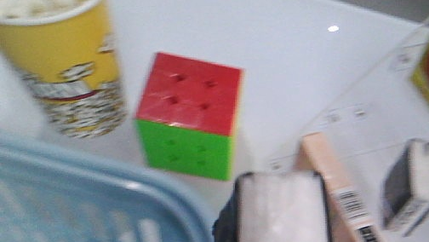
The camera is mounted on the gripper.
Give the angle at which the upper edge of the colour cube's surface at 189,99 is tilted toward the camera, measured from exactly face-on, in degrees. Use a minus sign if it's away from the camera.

-40

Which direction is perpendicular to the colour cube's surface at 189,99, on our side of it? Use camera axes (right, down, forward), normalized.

(0.05, -0.60, -0.80)

